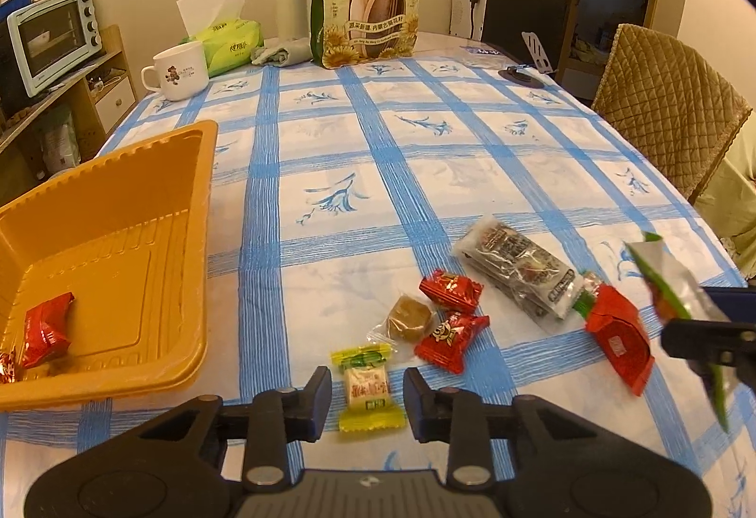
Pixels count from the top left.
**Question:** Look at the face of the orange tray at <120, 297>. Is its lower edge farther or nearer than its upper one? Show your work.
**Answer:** Normal (right, down, forward): (0.03, -0.66, -0.75)
Result: Nearer

